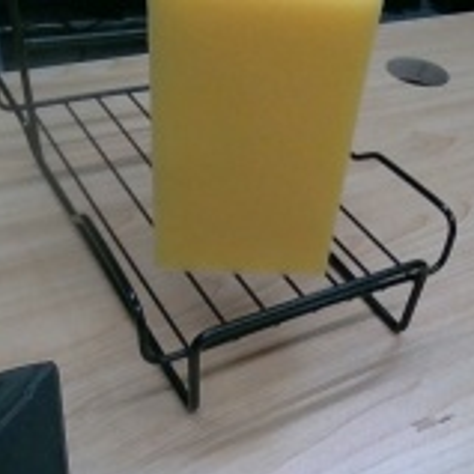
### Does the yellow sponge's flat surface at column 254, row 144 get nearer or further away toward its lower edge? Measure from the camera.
Further away.

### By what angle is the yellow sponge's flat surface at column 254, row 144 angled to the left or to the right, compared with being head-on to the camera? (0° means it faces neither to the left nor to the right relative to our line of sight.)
Right by 5 degrees.

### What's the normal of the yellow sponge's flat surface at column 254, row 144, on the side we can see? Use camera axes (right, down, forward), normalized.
(0.06, 0.60, -0.80)

